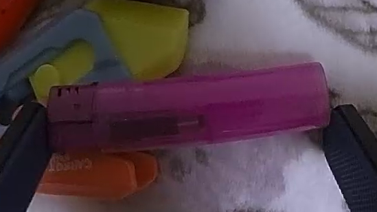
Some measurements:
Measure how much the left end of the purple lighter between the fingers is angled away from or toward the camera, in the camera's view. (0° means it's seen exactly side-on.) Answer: Away from the camera by 1 degree.
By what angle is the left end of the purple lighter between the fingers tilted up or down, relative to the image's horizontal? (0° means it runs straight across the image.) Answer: Down by 6 degrees.
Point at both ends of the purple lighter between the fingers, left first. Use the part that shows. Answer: (47, 122) and (328, 92)
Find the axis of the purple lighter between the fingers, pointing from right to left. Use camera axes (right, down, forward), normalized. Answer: (-0.99, 0.11, 0.01)
